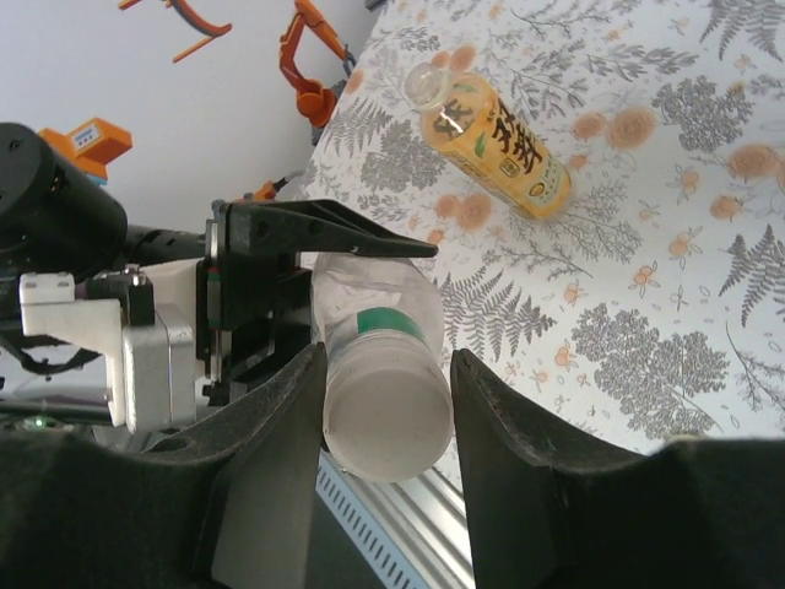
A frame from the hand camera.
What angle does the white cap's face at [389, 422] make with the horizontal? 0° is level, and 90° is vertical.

53°

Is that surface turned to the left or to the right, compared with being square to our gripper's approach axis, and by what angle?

4° right

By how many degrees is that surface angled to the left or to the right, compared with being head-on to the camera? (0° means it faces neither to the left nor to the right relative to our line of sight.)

3° right

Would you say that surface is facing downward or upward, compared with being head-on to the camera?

down

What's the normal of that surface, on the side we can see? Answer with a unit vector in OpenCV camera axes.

(0.05, 0.22, -0.97)

